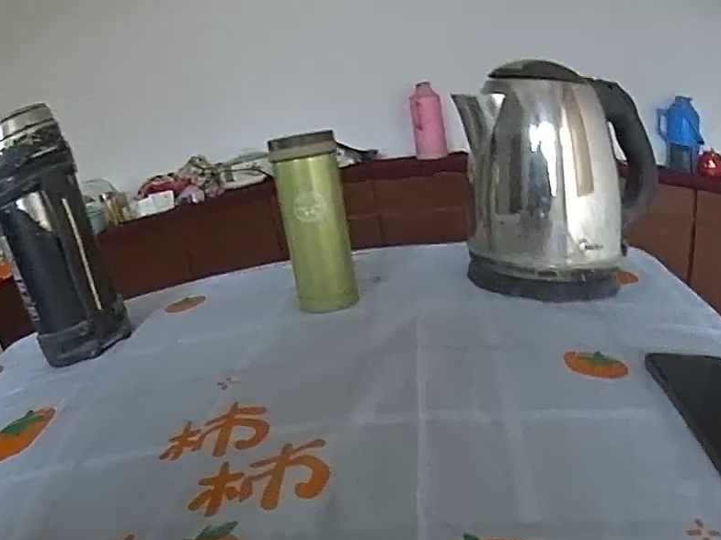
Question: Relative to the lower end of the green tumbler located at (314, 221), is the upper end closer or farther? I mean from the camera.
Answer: closer

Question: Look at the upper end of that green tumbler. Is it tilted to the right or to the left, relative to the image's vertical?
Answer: left

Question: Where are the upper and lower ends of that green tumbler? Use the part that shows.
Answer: (300, 134) and (329, 310)

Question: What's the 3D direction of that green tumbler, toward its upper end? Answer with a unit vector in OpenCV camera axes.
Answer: [-0.12, -0.95, -0.28]

